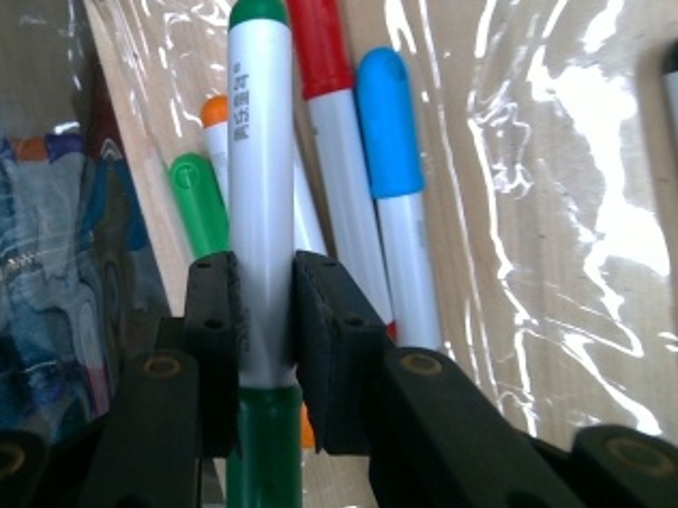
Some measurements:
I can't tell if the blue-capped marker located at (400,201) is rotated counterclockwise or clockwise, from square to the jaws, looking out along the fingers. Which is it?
CCW
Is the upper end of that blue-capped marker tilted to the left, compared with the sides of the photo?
Yes
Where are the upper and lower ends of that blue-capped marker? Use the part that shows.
(376,48) and (423,349)
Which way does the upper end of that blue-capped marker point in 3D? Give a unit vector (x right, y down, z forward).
x=-0.17, y=-0.97, z=-0.19
